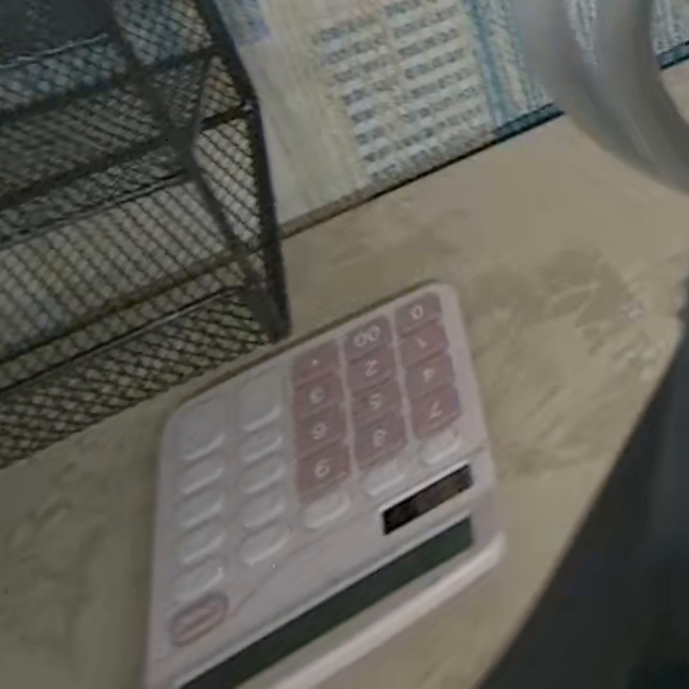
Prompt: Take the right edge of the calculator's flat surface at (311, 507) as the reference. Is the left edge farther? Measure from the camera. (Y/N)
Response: Y

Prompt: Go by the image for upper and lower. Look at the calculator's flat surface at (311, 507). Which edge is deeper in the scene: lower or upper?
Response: upper

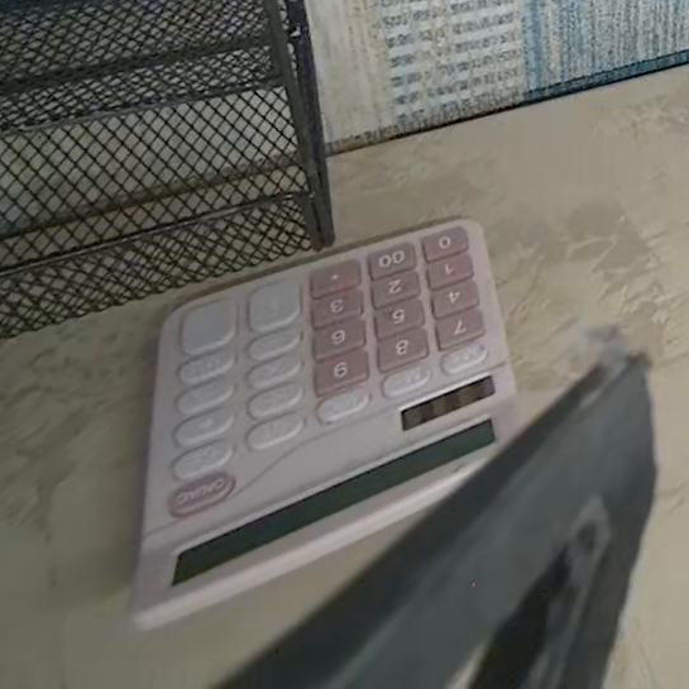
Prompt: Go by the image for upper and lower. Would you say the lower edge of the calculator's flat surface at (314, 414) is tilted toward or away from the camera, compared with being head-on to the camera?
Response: toward

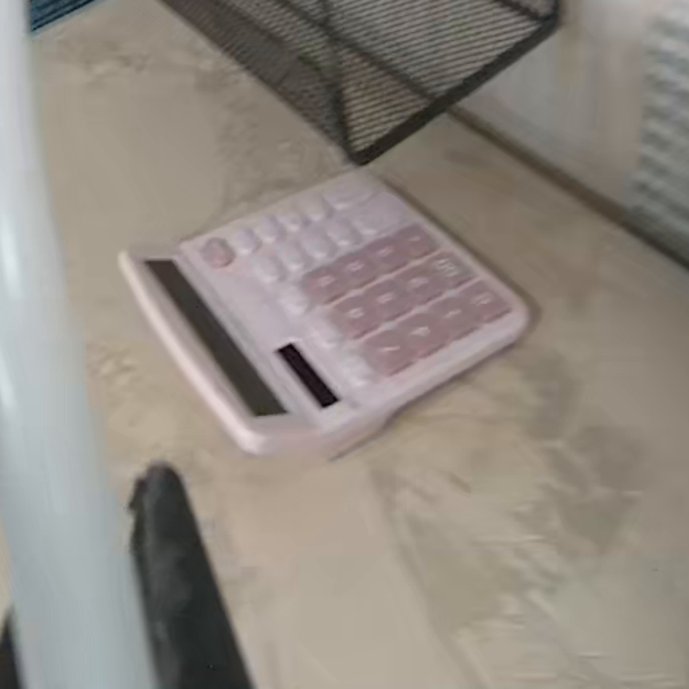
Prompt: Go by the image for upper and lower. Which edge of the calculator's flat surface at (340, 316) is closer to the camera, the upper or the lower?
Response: lower

